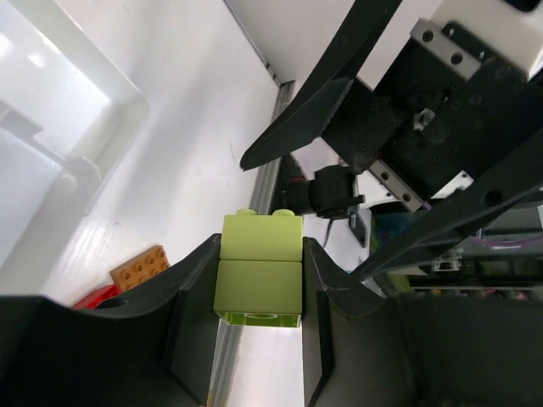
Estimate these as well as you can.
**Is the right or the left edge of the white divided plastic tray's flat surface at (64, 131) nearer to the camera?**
The left edge.

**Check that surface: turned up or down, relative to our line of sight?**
Up.

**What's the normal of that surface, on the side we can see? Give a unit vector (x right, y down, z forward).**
[0.86, -0.13, -0.50]

